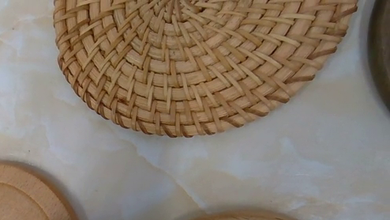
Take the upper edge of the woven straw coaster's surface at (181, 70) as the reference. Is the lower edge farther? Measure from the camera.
nope
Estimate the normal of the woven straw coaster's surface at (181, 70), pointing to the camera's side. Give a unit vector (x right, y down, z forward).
x=0.01, y=-0.15, z=-0.99
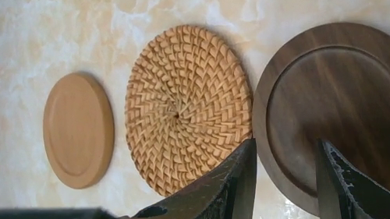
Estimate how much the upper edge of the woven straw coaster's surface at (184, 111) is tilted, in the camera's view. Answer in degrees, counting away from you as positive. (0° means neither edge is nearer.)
-4
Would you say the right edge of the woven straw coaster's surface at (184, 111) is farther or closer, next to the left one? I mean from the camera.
closer
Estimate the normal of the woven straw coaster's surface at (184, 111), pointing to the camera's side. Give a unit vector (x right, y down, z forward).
x=-0.72, y=0.05, z=-0.69
